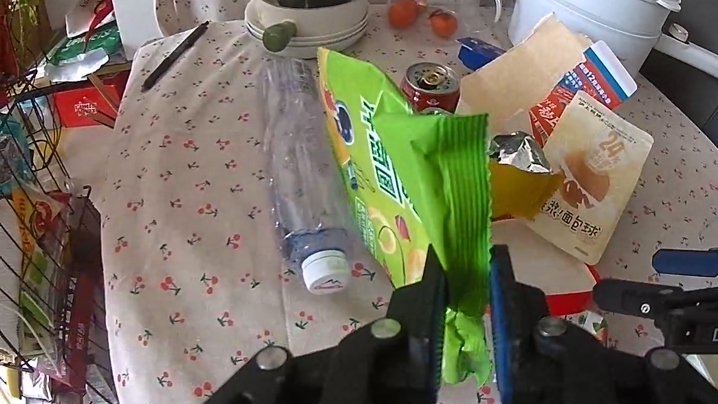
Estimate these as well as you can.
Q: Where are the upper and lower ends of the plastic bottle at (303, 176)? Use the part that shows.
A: (290, 56) and (326, 293)
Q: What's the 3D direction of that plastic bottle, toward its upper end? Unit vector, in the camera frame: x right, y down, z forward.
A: x=-0.22, y=-0.83, z=0.52
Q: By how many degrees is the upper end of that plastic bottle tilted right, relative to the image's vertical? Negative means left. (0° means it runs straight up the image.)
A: -9
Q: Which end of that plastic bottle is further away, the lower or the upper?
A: The upper end
